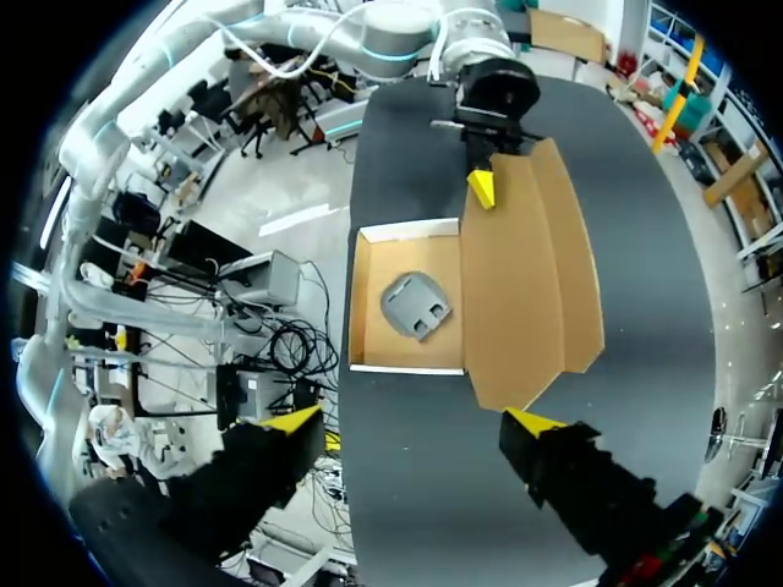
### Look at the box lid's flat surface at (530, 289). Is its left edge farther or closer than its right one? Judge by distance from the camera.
Farther.

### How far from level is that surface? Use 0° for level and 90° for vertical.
69°.

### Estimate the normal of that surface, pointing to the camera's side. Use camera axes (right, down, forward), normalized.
(-1.00, -0.05, -0.06)

